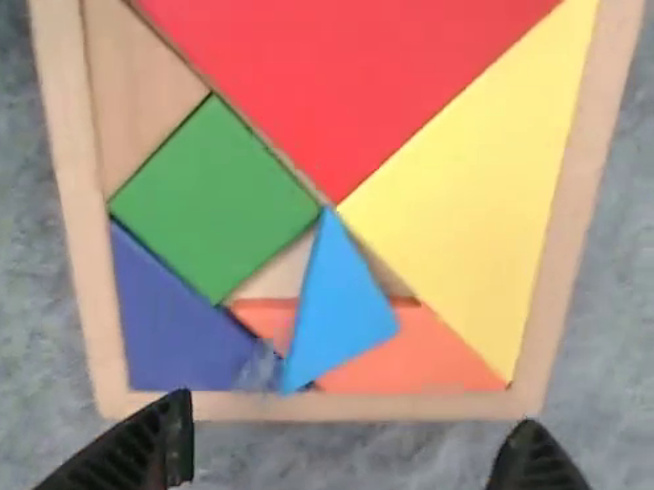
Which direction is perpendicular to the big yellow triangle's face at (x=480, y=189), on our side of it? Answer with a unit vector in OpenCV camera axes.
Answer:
x=0.12, y=0.35, z=-0.93
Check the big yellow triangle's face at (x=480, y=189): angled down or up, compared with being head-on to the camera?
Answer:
Down
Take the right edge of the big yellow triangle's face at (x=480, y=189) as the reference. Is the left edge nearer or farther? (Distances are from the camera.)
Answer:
Nearer
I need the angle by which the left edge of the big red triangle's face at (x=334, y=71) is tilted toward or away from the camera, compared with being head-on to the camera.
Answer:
Toward the camera by 8 deg
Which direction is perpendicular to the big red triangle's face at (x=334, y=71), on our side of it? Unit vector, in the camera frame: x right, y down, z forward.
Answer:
x=0.12, y=0.35, z=-0.93
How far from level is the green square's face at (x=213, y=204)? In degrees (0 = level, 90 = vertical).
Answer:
2 deg
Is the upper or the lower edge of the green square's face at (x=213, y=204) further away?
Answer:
The lower edge
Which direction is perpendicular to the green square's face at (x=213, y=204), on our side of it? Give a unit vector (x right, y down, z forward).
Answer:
x=0.10, y=0.35, z=-0.93
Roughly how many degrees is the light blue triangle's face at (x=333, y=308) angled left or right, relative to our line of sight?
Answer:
Right by 9 deg
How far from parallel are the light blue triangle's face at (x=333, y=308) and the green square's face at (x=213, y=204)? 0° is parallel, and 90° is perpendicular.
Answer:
2 deg
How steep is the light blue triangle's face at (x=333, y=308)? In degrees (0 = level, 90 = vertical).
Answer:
1 deg
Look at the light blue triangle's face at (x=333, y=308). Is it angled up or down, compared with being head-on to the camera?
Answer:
Down
